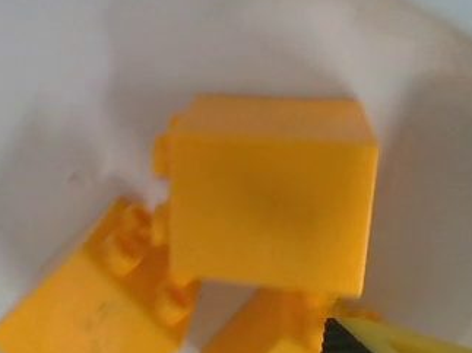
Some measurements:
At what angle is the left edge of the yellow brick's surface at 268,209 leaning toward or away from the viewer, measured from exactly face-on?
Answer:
2° away
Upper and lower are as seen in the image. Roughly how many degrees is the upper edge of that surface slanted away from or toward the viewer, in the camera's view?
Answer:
24° toward
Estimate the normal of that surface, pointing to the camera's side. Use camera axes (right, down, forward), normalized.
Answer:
[-0.09, 0.35, -0.93]
